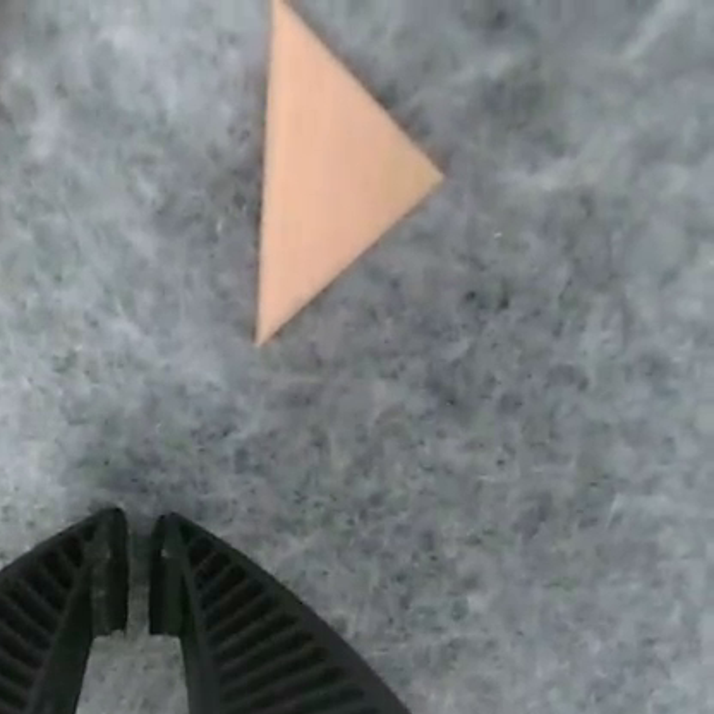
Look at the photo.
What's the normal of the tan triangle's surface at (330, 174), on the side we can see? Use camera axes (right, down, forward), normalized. x=0.20, y=0.07, z=-0.98
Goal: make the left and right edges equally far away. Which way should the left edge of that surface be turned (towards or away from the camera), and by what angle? turn it 10 deg away from the camera
